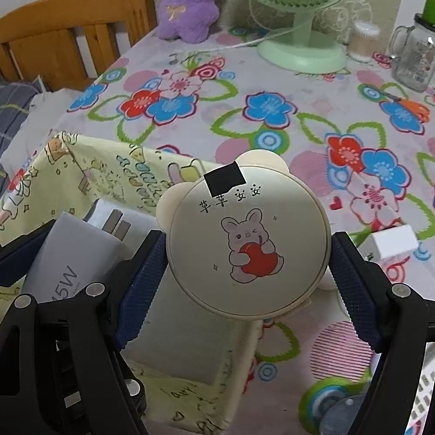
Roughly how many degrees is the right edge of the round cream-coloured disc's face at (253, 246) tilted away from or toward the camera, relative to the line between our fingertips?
Toward by 1°.
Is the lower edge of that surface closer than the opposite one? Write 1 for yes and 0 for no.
1
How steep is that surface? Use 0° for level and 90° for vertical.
11°.
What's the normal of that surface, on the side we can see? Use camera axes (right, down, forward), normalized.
x=-0.12, y=-0.31, z=-0.94
